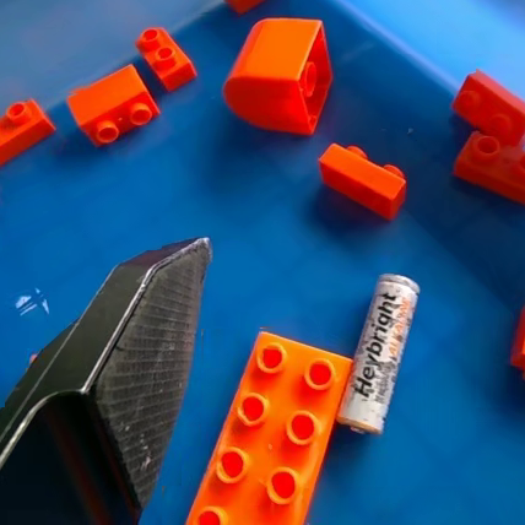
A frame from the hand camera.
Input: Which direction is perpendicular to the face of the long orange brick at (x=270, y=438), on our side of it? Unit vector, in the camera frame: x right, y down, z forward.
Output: x=-0.19, y=-0.37, z=-0.91
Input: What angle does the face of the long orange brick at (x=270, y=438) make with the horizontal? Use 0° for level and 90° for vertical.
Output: 1 deg
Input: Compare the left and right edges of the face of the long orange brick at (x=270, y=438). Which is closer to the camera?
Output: the right edge
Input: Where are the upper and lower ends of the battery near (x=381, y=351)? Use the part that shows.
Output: (x=403, y=276) and (x=357, y=430)
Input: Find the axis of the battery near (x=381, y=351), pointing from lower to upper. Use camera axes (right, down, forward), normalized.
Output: x=0.36, y=-0.89, z=0.27
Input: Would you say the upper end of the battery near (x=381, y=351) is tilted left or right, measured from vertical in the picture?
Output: right
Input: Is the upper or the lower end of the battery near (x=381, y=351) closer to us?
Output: the lower end
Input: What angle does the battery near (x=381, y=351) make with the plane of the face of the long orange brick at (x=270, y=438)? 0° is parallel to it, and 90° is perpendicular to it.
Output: 1 deg
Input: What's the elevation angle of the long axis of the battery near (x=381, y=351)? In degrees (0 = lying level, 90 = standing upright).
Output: 2 deg
